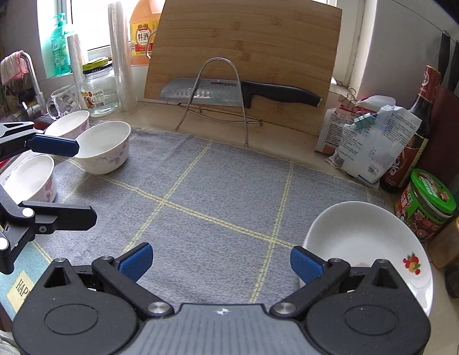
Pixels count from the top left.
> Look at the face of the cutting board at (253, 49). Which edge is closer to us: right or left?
The right edge.
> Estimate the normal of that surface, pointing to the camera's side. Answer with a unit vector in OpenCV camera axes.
(-0.30, 0.26, -0.92)
